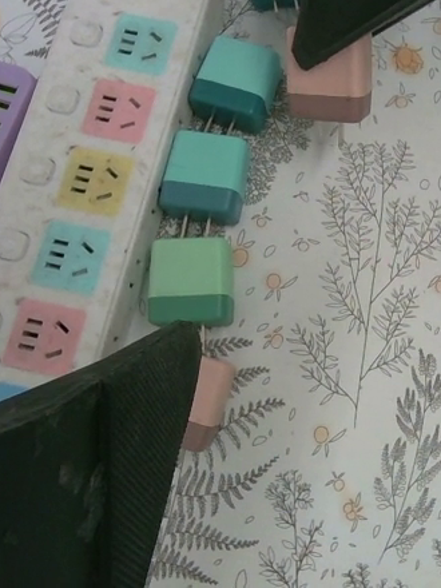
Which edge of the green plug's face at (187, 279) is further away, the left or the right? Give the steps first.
Normal (right, down, forward): (-0.19, -0.19, -0.96)
Result: The left edge.

